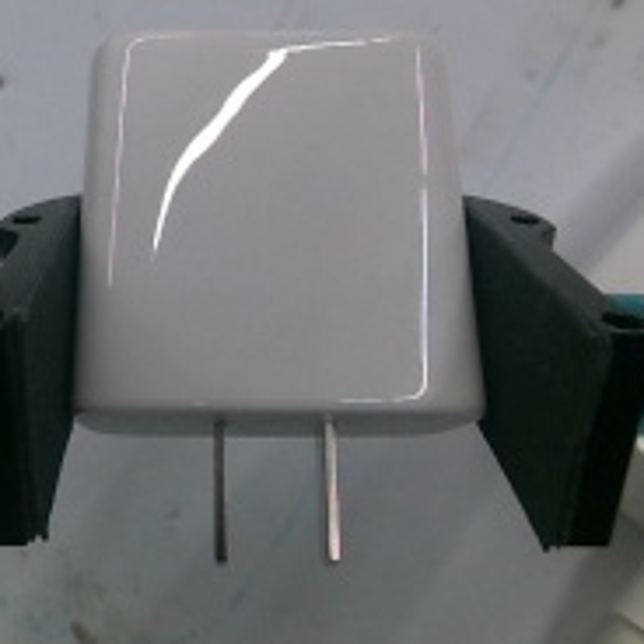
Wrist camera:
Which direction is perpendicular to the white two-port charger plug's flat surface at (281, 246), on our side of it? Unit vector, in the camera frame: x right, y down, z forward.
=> (0.09, -0.18, -0.98)
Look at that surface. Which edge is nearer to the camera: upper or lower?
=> lower
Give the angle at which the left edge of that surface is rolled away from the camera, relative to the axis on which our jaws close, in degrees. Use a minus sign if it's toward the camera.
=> 4
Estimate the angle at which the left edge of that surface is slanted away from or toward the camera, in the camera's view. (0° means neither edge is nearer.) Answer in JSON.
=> {"direction": "toward", "degrees": 2}
